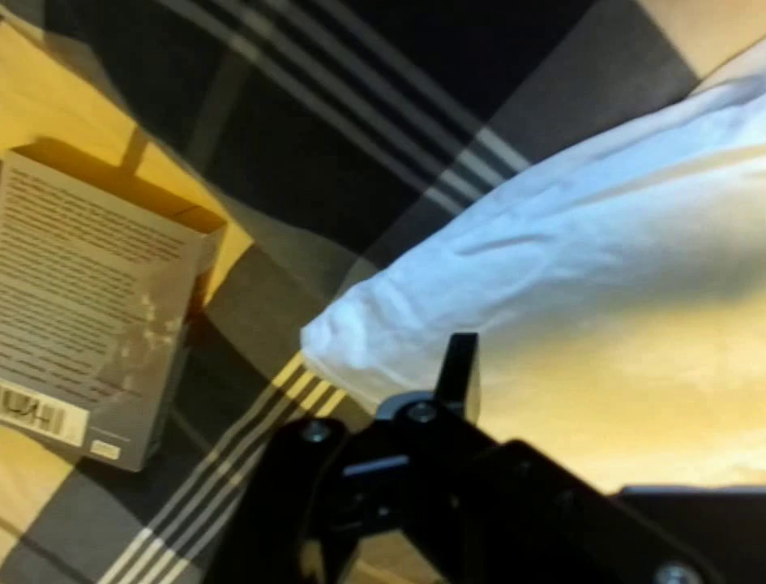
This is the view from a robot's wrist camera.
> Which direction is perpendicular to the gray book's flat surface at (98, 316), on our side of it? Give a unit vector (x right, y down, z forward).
x=-0.24, y=0.34, z=-0.91
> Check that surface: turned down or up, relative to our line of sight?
Down
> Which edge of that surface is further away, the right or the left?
Left
